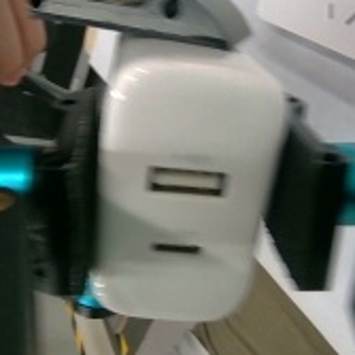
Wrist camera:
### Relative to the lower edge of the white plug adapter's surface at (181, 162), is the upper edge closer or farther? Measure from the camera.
Closer

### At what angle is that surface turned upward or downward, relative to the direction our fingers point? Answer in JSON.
{"direction": "down", "degrees": 2}

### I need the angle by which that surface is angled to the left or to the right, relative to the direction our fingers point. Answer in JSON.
{"direction": "left", "degrees": 7}

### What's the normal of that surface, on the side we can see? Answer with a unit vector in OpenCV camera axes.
x=-0.02, y=0.44, z=-0.90

